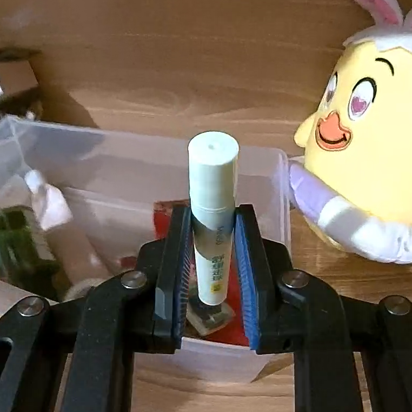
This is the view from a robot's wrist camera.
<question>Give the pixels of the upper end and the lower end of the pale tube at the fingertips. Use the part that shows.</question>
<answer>215,132 and 212,305</answer>
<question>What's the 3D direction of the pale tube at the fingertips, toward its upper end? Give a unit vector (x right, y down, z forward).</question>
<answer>[-0.01, -0.69, -0.73]</answer>
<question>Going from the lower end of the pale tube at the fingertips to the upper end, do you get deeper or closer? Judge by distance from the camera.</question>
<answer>closer</answer>
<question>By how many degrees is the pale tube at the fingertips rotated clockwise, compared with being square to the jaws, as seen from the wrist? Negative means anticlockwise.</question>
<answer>0</answer>
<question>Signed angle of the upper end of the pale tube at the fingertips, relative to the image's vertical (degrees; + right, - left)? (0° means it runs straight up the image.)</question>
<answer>1</answer>
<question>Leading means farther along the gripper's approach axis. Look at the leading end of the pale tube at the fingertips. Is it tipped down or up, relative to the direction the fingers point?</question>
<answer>down</answer>
